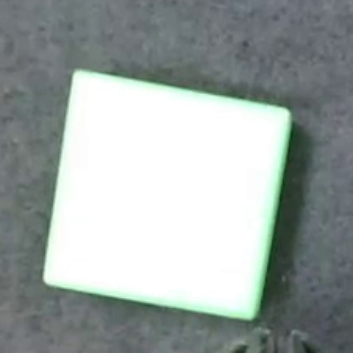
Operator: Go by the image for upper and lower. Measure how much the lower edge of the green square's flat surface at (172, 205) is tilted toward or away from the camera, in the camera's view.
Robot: Toward the camera by 2°
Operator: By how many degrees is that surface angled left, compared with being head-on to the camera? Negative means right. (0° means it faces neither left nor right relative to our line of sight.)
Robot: 13
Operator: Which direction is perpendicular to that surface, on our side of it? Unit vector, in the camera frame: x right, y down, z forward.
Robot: [-0.22, -0.07, -0.97]
